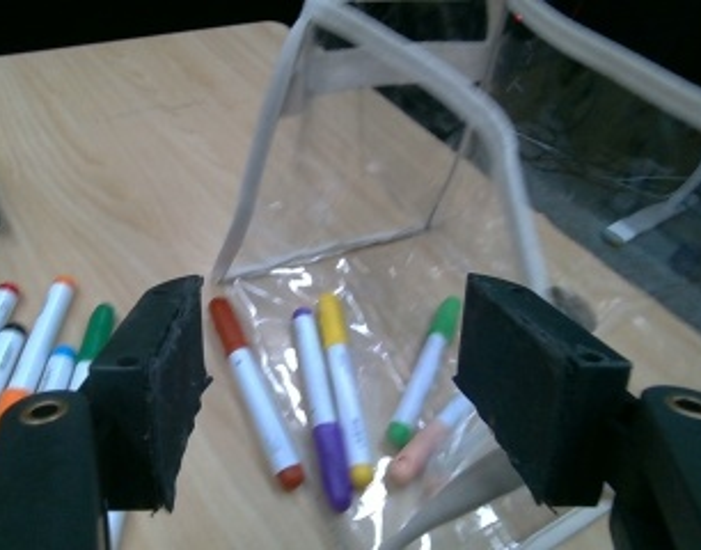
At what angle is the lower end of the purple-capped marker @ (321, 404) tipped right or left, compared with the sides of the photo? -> 12° right
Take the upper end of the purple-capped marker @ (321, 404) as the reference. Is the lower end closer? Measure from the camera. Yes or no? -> yes
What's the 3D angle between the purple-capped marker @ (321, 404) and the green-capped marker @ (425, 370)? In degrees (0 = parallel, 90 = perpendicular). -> 37°
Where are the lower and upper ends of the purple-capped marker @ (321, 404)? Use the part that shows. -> (344, 511) and (300, 308)
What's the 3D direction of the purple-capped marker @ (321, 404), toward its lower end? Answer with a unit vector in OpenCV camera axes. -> [0.23, 0.73, -0.64]
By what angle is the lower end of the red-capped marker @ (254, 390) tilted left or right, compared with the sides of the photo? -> 23° right
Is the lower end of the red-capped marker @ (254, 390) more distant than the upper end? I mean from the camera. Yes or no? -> no
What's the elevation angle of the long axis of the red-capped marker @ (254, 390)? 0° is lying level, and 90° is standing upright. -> 1°
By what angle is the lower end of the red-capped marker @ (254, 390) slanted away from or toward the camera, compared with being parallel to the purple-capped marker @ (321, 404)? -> 6° away
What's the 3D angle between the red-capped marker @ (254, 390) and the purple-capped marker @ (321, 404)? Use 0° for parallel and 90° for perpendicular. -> 16°
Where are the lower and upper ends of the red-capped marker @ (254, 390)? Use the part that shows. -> (295, 488) and (215, 298)
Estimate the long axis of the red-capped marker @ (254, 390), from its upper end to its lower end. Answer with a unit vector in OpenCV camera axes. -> [0.46, 0.73, -0.50]
